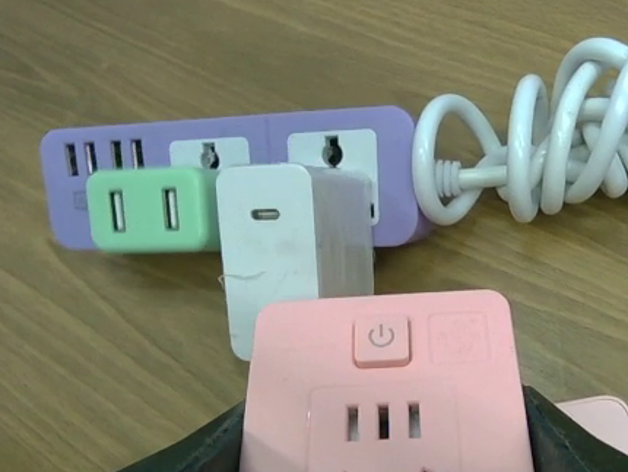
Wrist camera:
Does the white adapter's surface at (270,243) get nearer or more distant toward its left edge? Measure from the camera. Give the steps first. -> Normal (right, down, forward): [-0.37, 0.04, -0.93]
Result: More distant.
